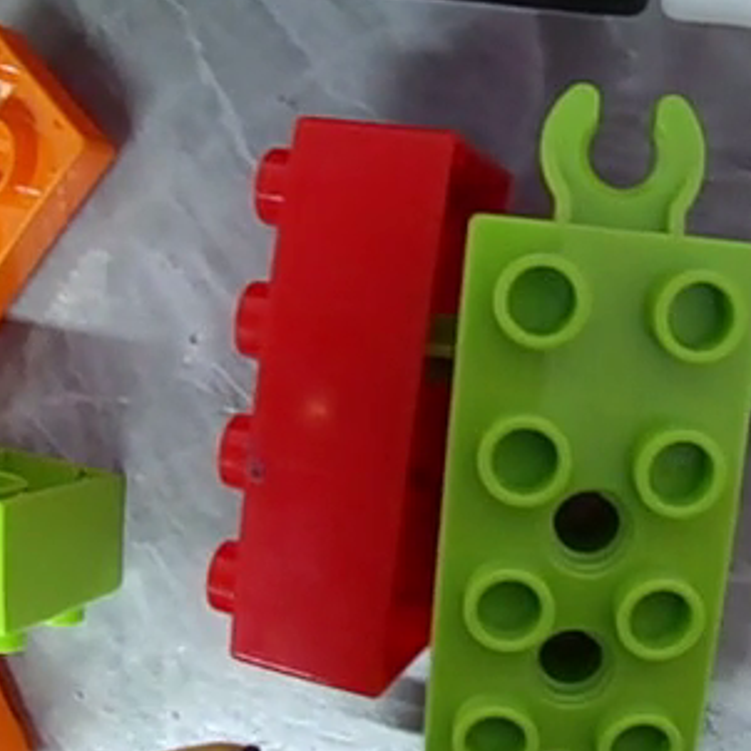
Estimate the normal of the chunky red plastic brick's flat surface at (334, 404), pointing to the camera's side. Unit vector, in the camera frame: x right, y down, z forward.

(-0.30, 0.06, -0.95)

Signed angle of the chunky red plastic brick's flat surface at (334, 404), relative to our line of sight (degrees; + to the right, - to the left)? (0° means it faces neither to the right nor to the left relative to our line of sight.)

-20

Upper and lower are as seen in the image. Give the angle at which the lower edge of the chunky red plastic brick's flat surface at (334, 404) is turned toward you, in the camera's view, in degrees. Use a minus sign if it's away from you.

-5

